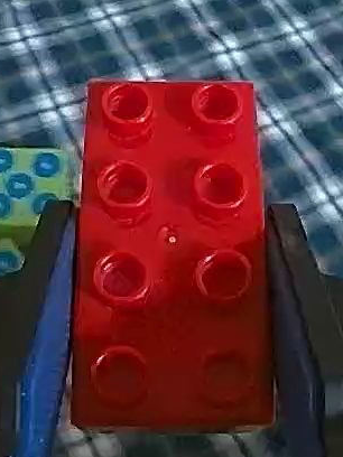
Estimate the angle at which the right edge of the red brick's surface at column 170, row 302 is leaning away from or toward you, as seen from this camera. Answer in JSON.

{"direction": "away", "degrees": 2}

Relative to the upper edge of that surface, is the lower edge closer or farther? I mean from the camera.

Closer

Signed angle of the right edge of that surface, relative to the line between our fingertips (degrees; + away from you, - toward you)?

1

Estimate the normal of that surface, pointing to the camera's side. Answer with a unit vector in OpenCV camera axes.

[0.04, -0.29, -0.96]

